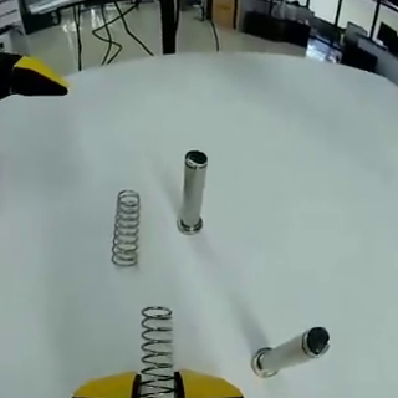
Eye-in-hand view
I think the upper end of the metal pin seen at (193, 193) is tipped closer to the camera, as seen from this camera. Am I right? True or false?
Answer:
true
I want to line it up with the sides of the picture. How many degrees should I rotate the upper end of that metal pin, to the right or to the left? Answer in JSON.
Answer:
{"turn": "left", "degrees": 6}
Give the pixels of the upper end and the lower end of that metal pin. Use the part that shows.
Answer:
(197, 151) and (188, 234)
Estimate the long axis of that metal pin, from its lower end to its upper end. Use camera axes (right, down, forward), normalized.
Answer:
(0.10, -0.65, -0.75)
